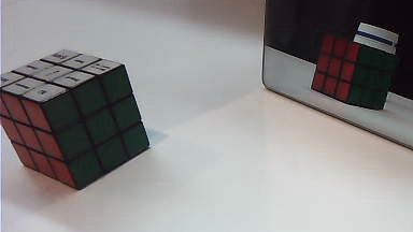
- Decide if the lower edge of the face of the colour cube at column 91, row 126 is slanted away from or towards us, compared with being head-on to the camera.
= away
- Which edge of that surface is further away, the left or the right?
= right
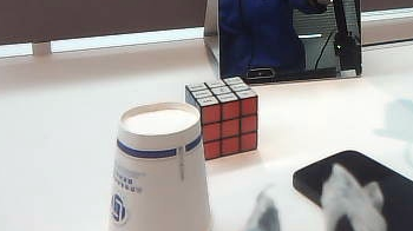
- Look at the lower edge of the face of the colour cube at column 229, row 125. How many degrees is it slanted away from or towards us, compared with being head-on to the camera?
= away by 25°
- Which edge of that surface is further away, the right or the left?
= right
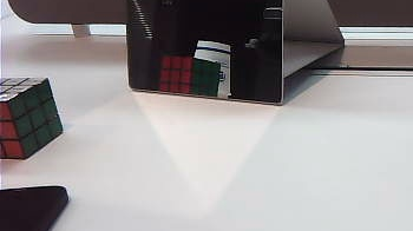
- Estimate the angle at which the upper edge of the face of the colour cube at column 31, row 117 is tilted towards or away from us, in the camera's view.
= towards by 1°
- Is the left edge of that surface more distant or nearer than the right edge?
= nearer
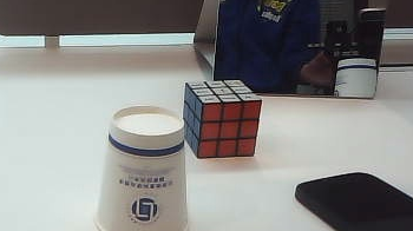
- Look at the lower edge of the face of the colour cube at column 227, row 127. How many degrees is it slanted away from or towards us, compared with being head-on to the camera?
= away by 26°
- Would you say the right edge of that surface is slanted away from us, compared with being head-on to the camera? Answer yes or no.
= yes
